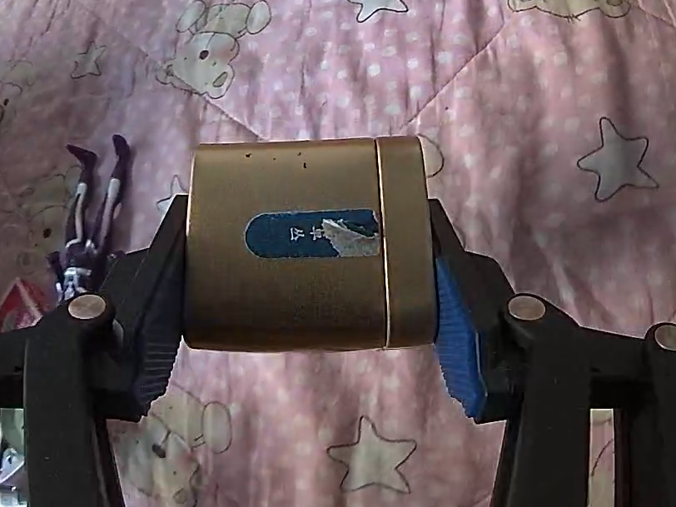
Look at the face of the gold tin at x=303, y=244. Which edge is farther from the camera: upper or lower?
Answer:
Upper.
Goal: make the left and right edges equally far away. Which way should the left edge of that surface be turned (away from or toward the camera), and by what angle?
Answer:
Turn it 5° toward the camera.
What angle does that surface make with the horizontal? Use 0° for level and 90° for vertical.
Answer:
18°.
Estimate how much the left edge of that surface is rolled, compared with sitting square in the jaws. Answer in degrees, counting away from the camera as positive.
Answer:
5
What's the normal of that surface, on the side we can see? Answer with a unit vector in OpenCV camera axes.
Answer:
x=-0.03, y=-0.20, z=-0.98
